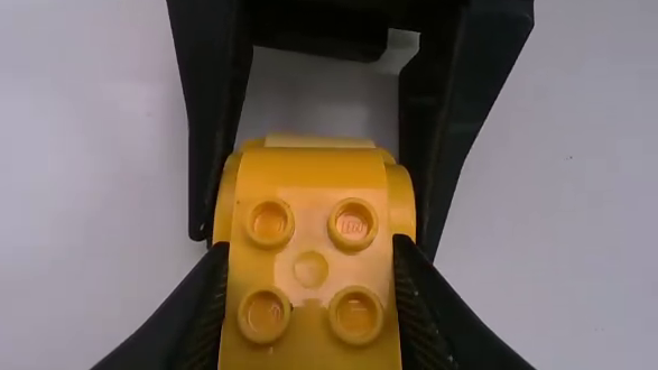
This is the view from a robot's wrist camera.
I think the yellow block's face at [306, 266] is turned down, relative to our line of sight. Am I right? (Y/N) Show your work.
Normal (right, down, forward): x=0.06, y=-0.34, z=-0.94
Result: N

